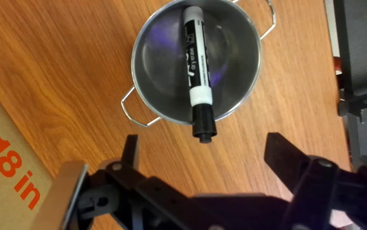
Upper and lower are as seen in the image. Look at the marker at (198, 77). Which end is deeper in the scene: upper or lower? Upper
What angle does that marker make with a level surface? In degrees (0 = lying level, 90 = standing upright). 39 degrees
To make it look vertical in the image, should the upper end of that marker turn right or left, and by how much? Turn it 6 degrees right
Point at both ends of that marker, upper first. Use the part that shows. (190, 6) and (206, 143)
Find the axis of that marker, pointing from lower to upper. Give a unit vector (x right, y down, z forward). (-0.08, -0.95, 0.32)
